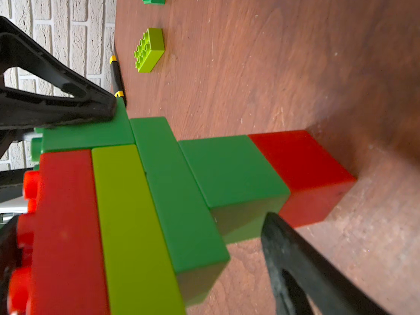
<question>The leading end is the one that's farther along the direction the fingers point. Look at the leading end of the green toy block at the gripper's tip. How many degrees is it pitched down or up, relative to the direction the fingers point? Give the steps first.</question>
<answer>Ends: upper (144, 113); lower (214, 296)
Axis, lower to upper (right, down, forward): (-0.42, -0.70, 0.58)
Fingers: (-0.19, -0.66, 0.73)
Result: up by 6 degrees</answer>
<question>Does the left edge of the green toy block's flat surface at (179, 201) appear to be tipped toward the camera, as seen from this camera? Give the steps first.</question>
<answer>Normal (right, down, forward): (0.28, -0.71, -0.65)
Result: yep</answer>
